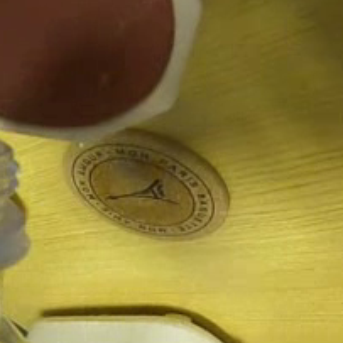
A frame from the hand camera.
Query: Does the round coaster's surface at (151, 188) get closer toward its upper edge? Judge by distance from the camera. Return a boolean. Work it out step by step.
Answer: Normal (right, down, forward): x=-0.25, y=0.76, z=-0.60
Result: true
